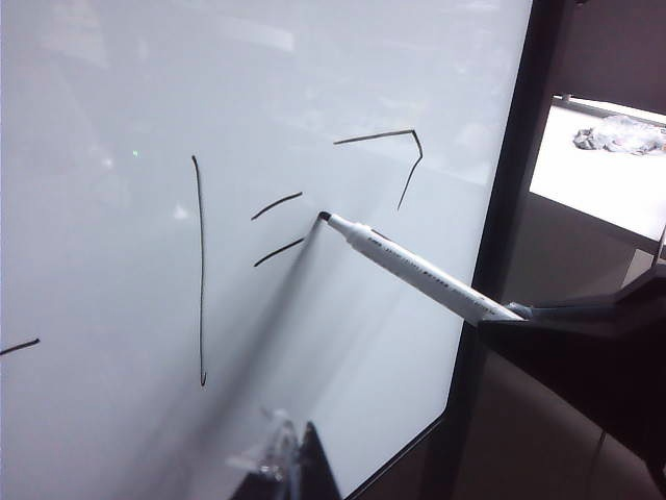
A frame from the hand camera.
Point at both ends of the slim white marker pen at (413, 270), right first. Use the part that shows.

(515, 331) and (320, 214)

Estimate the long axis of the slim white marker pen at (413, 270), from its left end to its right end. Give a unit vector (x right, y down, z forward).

x=0.81, y=0.51, z=-0.28

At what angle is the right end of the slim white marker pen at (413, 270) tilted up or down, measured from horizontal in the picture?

Down by 31°

